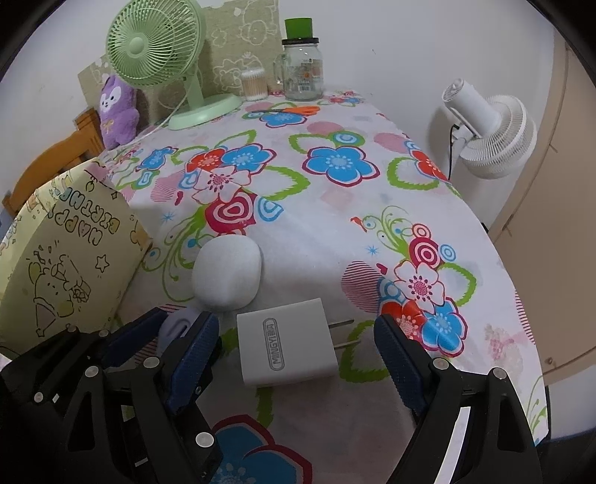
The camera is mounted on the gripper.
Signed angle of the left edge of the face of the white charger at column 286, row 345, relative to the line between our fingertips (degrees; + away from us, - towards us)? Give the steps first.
Normal (right, down, forward): (-0.08, -0.62, -0.78)
Line between the fingertips: (1.00, 0.00, 0.01)
Result: 5
